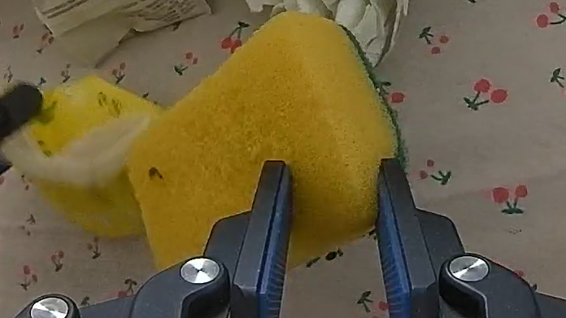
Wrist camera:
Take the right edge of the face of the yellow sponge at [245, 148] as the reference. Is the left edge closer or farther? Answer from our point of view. Farther.
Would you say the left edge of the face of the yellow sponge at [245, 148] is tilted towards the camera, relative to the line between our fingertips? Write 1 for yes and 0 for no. 0
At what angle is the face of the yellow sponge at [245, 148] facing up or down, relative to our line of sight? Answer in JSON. {"direction": "down", "degrees": 1}
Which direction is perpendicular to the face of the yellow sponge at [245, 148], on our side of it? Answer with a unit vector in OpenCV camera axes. (-0.61, 0.03, -0.79)
